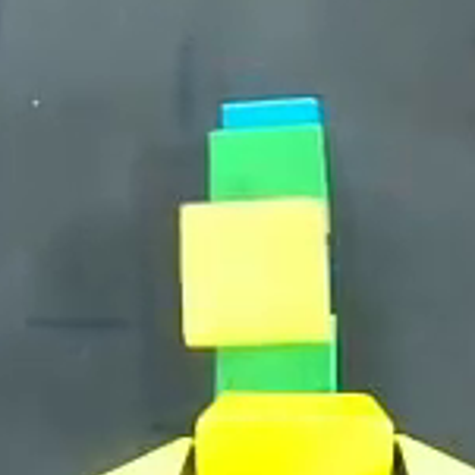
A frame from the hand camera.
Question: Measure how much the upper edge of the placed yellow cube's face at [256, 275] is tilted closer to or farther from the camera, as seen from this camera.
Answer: farther by 6 degrees

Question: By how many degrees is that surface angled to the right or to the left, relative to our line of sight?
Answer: left by 7 degrees

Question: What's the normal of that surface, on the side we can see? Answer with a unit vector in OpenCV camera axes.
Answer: [-0.15, -0.16, -0.98]

